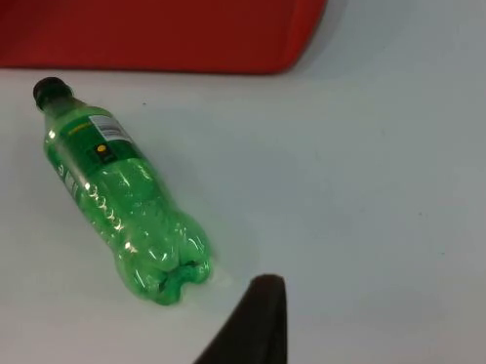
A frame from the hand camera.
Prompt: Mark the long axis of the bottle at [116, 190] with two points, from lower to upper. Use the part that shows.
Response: [186, 294] and [41, 80]

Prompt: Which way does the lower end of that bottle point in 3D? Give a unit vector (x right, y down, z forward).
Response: (0.55, 0.67, -0.49)

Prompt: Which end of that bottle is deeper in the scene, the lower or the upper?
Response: upper

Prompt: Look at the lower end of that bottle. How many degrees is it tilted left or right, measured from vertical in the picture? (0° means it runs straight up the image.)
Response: right by 34 degrees

